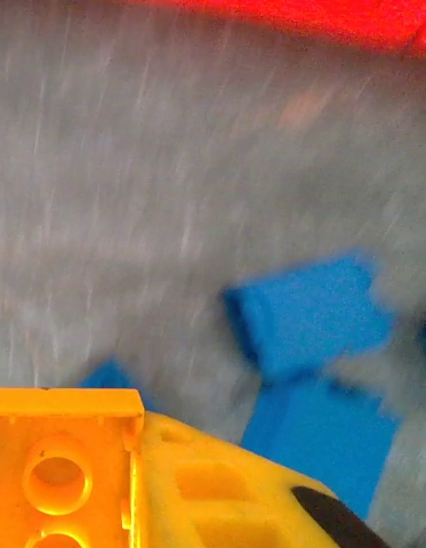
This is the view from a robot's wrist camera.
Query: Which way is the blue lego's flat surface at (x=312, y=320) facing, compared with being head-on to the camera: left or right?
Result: right
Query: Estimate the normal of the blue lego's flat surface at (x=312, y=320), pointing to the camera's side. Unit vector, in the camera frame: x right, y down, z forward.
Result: [0.19, -0.09, -0.98]
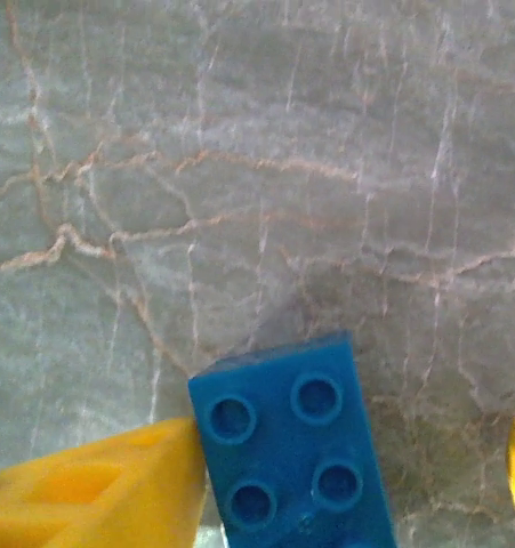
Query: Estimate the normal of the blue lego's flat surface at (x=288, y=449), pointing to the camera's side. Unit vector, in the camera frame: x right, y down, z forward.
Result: [-0.21, 0.04, -0.98]
